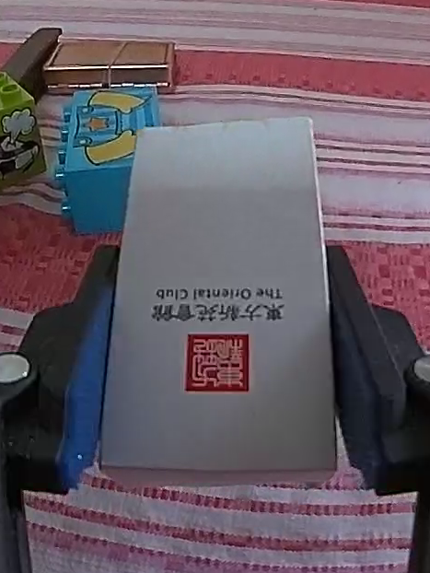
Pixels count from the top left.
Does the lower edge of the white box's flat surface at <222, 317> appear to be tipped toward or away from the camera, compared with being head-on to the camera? Toward
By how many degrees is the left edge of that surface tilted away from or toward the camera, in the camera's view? Away by 5 degrees
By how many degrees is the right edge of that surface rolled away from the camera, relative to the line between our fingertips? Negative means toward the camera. -5
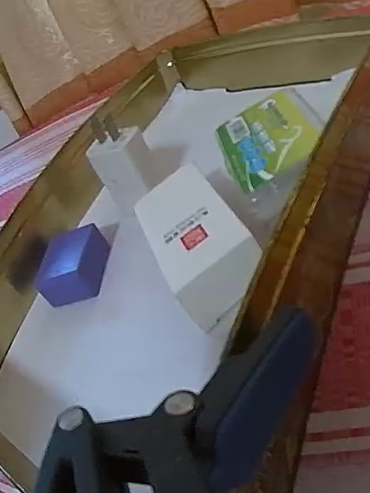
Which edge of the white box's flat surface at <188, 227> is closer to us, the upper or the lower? Lower
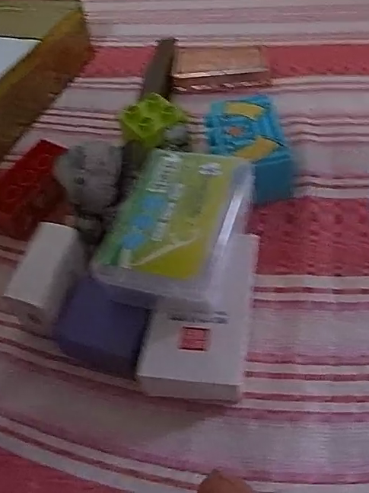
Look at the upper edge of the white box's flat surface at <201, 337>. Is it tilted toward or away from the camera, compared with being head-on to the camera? Away
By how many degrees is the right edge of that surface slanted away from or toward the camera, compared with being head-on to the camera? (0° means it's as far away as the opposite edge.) Toward by 7 degrees
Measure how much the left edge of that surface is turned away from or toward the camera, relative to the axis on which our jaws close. Away by 9 degrees
